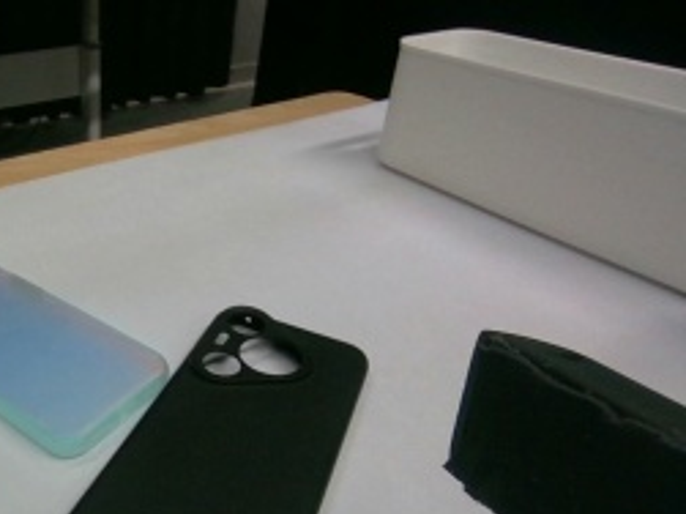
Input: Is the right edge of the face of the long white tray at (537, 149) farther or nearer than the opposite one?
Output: Nearer
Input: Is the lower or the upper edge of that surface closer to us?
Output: The upper edge
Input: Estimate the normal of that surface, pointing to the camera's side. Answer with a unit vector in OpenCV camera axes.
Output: (-0.66, 0.28, -0.69)
